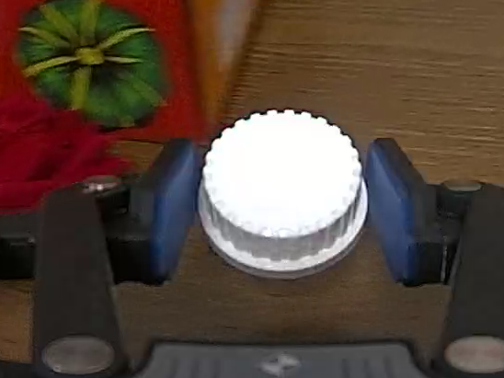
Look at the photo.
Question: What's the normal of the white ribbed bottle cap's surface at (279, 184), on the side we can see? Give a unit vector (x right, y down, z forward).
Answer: (-0.04, -0.60, -0.80)

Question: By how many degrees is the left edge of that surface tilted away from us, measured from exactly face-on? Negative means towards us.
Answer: 1

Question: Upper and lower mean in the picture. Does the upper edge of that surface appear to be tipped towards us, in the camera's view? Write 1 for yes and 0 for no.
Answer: 0

